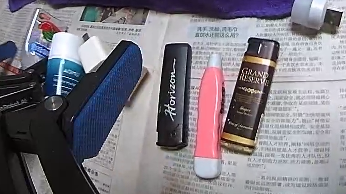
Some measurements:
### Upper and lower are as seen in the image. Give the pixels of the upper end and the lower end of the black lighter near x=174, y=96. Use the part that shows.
x=178, y=42 and x=172, y=149

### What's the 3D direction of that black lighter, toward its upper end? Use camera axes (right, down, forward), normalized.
(0.08, -0.97, 0.23)

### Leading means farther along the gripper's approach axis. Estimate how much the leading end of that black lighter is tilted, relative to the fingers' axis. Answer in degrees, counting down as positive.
-34

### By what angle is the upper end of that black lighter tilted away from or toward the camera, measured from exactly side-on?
away from the camera by 14 degrees

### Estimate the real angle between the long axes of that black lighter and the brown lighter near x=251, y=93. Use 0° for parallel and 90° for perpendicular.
19 degrees

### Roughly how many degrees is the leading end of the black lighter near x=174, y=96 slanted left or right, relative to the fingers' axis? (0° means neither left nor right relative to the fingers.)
left by 4 degrees

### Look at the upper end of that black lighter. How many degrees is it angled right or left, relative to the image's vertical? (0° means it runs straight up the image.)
right by 3 degrees

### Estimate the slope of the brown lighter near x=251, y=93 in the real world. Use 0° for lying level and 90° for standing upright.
0 degrees

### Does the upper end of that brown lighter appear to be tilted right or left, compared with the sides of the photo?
right

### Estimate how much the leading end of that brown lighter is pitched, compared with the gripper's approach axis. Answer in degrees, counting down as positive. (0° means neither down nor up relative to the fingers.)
-38

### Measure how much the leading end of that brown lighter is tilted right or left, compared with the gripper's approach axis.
right by 19 degrees

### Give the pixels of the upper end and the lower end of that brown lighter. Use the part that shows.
x=267, y=38 and x=234, y=148

